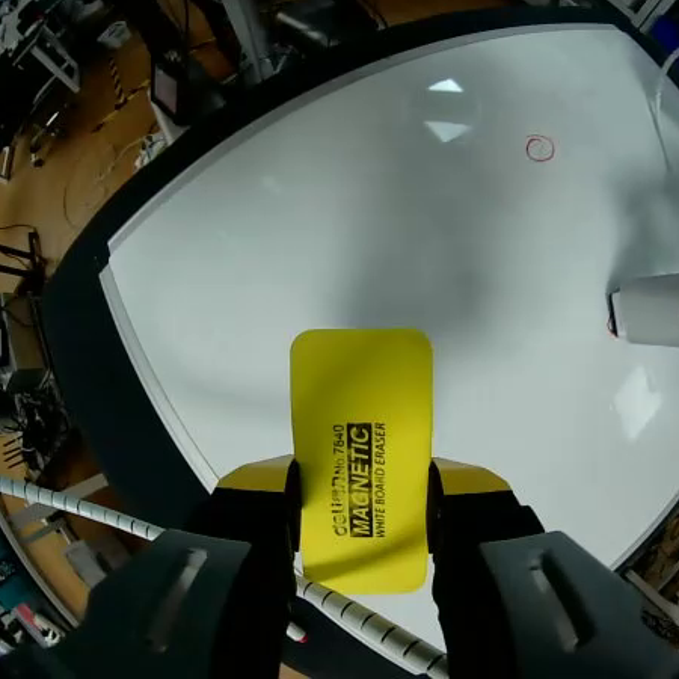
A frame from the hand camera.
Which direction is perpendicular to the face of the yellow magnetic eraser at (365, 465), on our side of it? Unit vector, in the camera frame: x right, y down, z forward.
(-0.09, -0.10, -0.99)
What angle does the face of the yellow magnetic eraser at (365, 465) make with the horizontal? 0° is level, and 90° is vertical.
6 degrees
